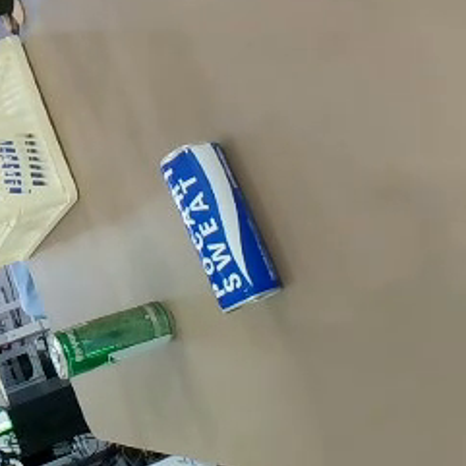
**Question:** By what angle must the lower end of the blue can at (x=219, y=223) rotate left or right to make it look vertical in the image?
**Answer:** Turn it 23 degrees left

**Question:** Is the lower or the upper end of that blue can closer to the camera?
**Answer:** The lower end

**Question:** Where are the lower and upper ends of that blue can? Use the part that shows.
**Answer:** (x=251, y=302) and (x=186, y=145)

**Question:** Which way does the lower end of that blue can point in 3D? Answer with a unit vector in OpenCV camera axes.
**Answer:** [0.37, 0.91, -0.16]

